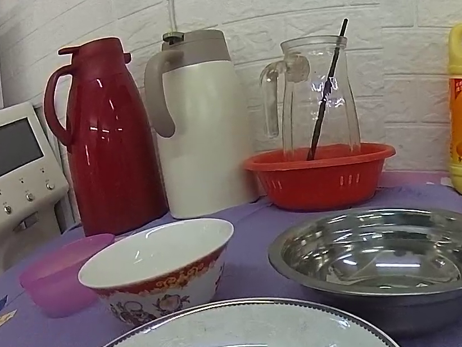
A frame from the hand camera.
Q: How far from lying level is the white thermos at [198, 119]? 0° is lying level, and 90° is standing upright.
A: 88 degrees
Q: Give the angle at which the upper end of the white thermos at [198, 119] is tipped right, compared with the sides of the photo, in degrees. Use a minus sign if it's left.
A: -8
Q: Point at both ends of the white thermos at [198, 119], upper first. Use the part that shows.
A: [187, 27] and [214, 213]
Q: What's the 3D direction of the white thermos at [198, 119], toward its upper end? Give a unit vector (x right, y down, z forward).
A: x=-0.18, y=-0.98, z=-0.12
